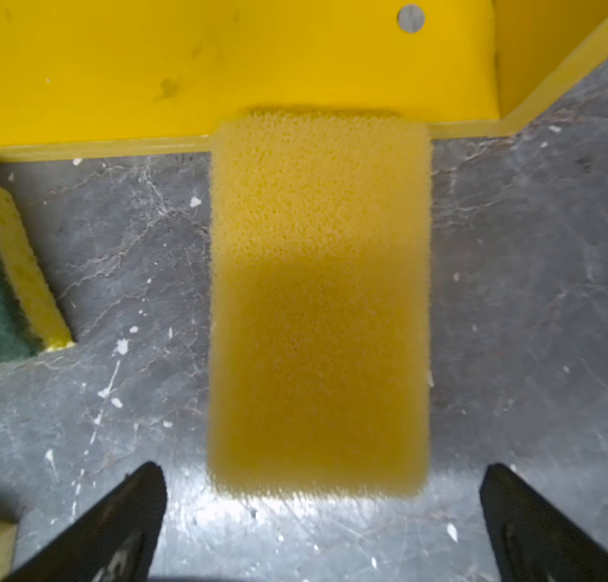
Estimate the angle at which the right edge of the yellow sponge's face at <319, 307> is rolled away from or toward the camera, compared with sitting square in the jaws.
0 degrees
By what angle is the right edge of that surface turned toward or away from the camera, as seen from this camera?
0 degrees
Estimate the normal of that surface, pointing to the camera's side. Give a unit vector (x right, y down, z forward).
x=-0.05, y=-0.02, z=-1.00
